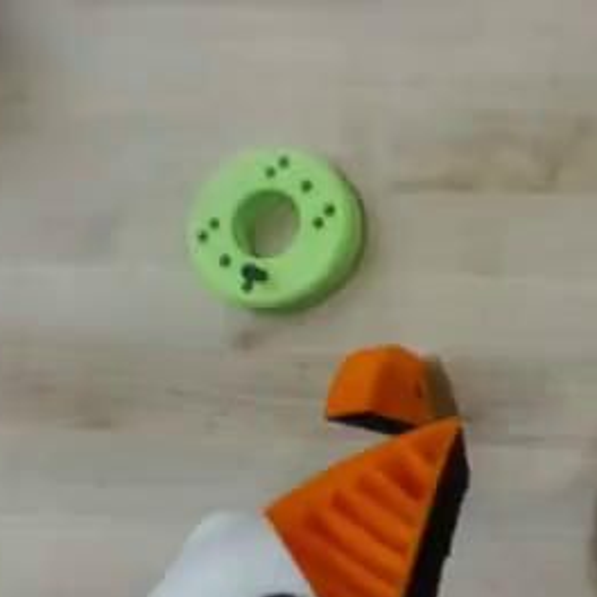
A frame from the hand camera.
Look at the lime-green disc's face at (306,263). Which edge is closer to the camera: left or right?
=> the right edge
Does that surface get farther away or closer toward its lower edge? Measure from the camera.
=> closer
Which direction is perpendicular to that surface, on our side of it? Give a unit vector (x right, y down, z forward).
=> [-0.44, -0.25, -0.86]
